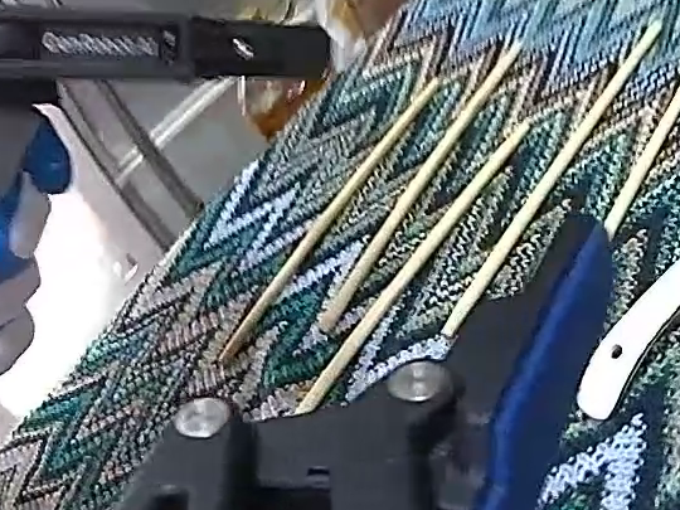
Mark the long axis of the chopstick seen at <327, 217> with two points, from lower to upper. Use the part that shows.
<222, 363> and <442, 76>
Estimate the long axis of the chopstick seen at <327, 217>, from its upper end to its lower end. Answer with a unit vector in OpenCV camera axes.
(-0.59, 0.75, -0.28)
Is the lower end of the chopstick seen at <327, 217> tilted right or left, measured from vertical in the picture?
Left.
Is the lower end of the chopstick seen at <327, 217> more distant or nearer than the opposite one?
Nearer.
